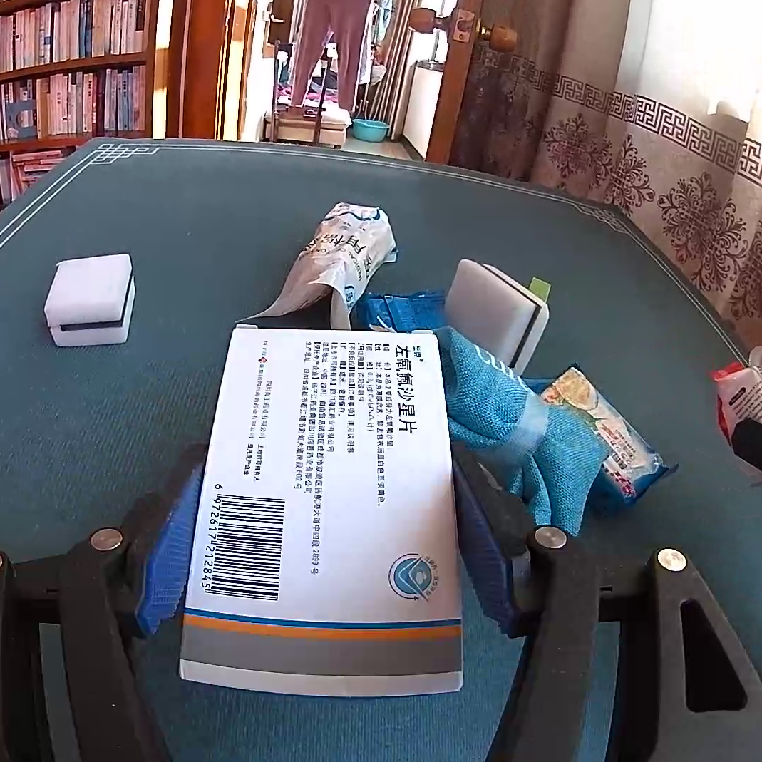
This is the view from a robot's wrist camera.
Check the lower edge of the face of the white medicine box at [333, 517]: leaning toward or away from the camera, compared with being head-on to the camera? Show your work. Normal (right, down, forward): (0.11, -0.52, -0.85)
Result: toward the camera
